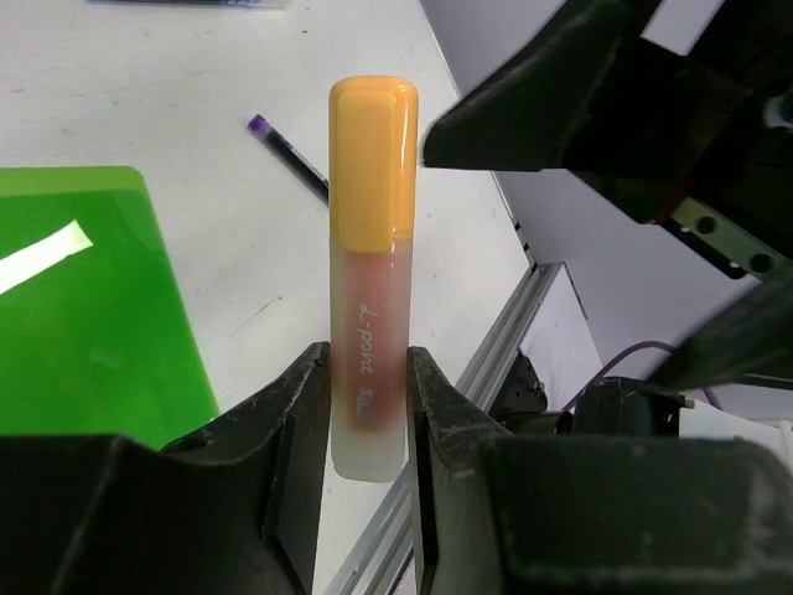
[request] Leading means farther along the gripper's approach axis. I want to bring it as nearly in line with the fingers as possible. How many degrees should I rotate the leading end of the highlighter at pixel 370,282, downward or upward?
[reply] Turn it downward by 54 deg.
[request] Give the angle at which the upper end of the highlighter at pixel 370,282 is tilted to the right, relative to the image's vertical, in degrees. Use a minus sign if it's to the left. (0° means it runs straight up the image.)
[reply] 1
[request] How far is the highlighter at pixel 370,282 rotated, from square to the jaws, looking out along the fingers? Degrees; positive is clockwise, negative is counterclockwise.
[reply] 2
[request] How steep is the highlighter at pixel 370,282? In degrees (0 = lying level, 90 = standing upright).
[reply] 20 deg.
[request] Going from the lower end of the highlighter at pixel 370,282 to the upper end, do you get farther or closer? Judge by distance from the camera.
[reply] Closer.
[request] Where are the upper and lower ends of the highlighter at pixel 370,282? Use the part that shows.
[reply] 373,76 and 367,481
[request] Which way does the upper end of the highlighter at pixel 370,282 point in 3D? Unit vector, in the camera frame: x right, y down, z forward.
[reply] [0.03, -0.97, -0.24]
